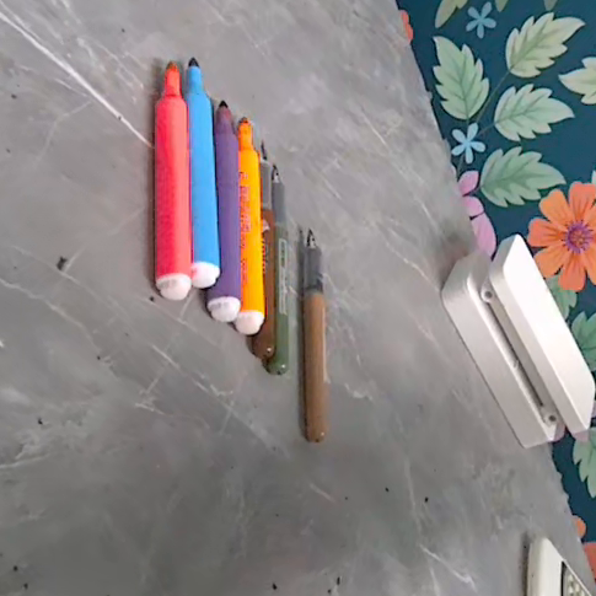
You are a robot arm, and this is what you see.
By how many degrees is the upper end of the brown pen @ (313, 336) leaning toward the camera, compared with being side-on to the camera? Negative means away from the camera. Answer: -33
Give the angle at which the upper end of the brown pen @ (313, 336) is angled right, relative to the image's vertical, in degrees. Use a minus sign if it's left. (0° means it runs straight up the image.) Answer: -1
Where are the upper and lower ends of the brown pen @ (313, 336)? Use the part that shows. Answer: (311, 230) and (315, 441)
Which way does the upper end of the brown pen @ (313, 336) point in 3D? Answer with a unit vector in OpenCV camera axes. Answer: [0.00, -0.82, 0.57]
